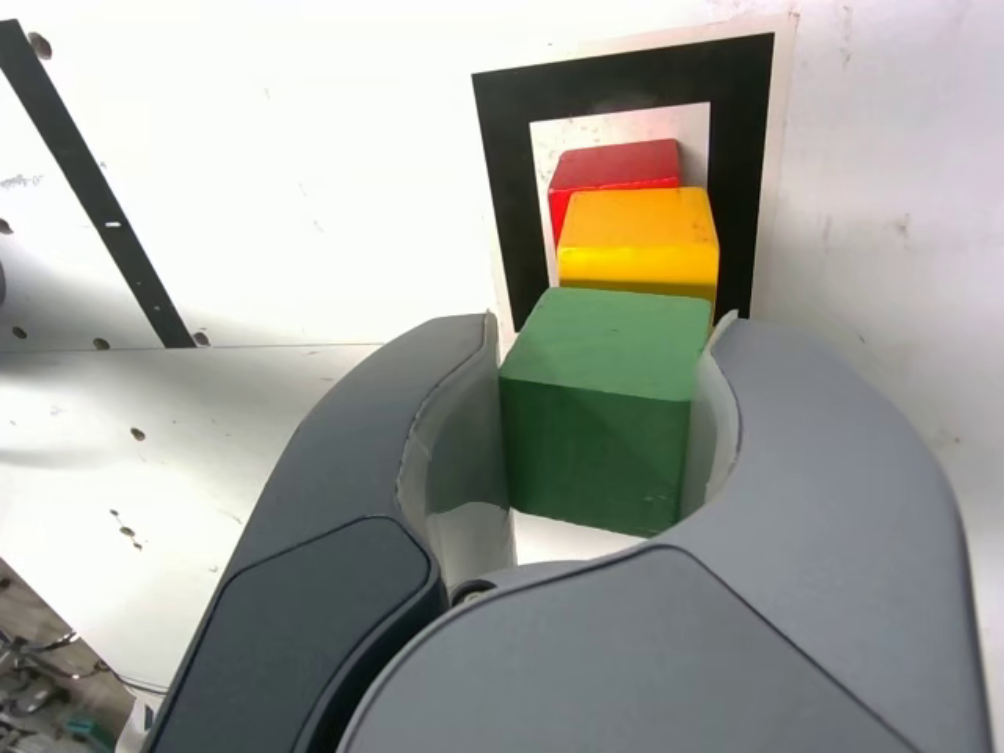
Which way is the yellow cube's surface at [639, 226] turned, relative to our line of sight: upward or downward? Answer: up
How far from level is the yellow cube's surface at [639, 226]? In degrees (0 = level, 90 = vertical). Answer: 90°
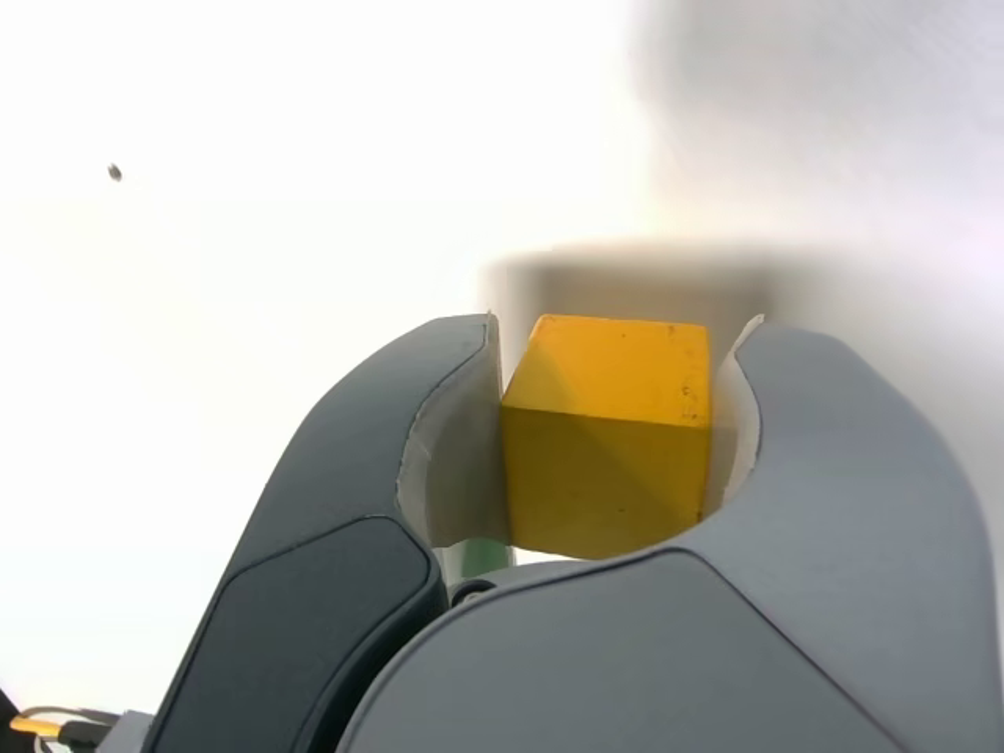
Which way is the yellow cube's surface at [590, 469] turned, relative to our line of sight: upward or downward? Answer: down
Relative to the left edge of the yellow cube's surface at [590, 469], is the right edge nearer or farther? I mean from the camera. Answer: nearer
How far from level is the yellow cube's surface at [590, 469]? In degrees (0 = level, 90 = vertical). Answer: 2°
